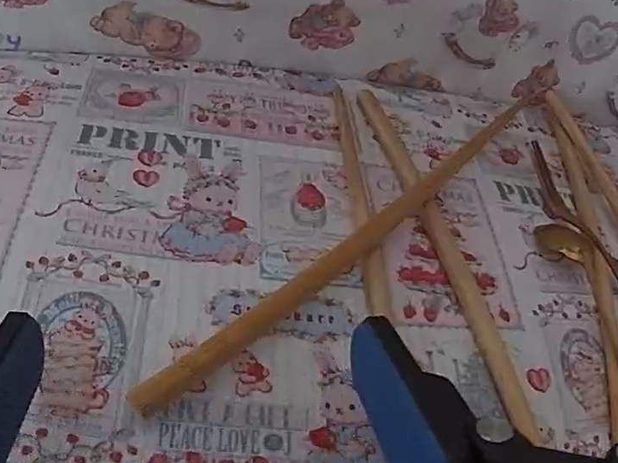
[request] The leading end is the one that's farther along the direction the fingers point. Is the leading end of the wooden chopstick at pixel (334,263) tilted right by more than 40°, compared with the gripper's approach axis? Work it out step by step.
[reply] Ends: right (520,101); left (132,407)
Axis, left to right (right, down, forward): x=0.66, y=-0.46, z=0.60
Fingers: x=-0.22, y=-0.35, z=0.91
Result: yes
